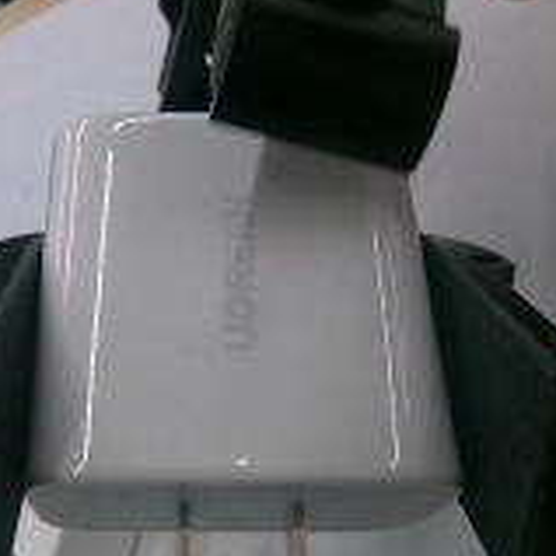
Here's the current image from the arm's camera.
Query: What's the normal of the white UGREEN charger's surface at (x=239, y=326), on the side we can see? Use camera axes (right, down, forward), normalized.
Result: [0.11, -0.47, -0.88]
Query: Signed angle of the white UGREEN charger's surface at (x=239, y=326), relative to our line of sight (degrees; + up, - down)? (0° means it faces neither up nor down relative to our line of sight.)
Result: 24
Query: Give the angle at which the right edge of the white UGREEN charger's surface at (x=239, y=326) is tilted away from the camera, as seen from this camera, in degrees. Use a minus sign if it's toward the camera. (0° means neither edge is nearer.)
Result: 4
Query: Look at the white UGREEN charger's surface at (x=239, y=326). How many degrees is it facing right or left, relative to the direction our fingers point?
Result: left by 2 degrees
